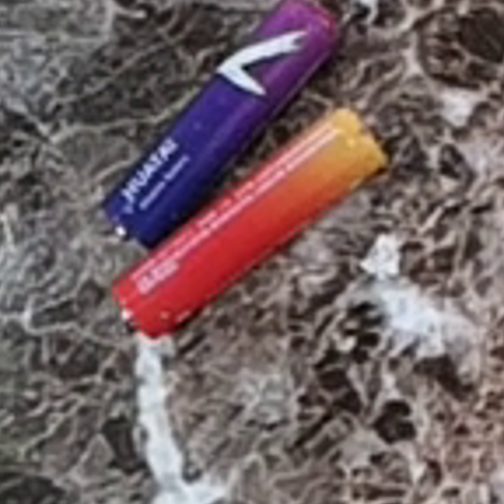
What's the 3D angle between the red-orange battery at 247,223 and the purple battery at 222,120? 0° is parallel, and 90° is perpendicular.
11 degrees
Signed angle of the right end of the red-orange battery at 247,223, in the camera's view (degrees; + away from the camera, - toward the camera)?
-1
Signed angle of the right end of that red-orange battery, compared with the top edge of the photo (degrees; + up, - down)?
37
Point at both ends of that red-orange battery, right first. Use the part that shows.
369,132 and 126,315
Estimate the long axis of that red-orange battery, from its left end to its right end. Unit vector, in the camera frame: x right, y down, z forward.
x=0.80, y=-0.60, z=-0.03
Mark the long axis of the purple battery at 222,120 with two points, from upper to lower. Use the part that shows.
321,7 and 124,233
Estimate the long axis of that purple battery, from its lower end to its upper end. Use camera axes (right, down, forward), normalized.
x=0.67, y=-0.74, z=0.02
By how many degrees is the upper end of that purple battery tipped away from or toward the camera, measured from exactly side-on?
Away from the camera by 5 degrees
